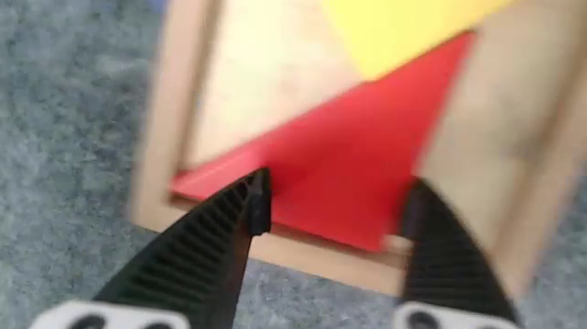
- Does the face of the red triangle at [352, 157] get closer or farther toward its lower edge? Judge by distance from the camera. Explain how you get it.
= Normal (right, down, forward): [-0.13, 0.36, -0.92]
Result: Farther.
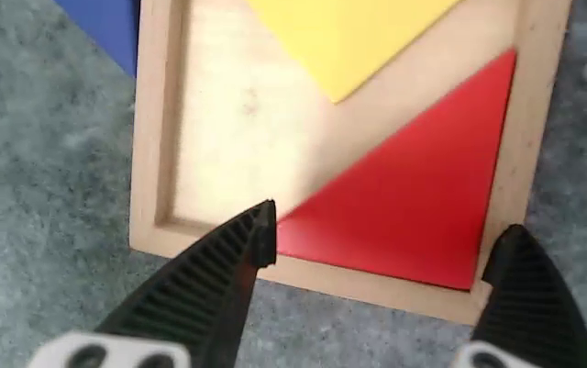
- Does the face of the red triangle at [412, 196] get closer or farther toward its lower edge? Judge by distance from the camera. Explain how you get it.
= Normal (right, down, forward): [-0.24, 0.21, -0.95]
Result: Farther.
